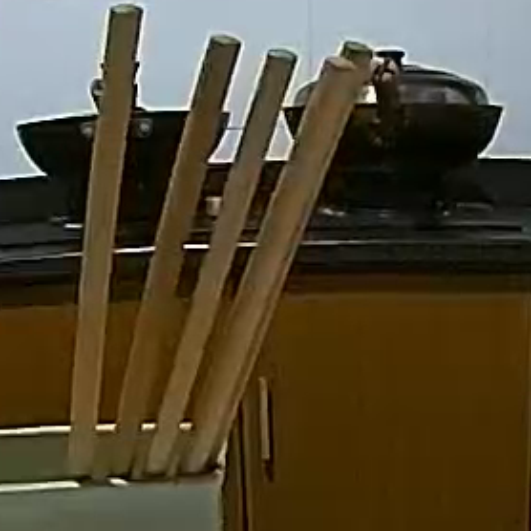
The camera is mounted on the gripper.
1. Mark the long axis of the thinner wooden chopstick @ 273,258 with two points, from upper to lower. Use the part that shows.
355,45 and 195,474
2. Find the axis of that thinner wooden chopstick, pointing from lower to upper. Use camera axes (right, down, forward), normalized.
[0.31, -0.87, -0.39]
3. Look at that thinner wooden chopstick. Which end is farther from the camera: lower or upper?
Lower
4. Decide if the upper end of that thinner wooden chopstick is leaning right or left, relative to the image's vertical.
Right
